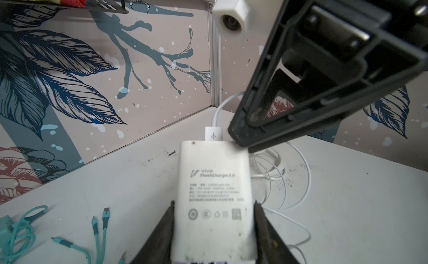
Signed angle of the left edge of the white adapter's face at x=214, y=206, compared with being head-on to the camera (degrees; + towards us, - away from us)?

3

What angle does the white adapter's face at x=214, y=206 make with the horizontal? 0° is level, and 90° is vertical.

38 degrees

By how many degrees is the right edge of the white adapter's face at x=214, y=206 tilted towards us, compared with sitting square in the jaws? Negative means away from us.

-2

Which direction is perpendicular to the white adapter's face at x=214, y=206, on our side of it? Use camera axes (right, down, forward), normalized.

[0.04, -0.38, -0.93]

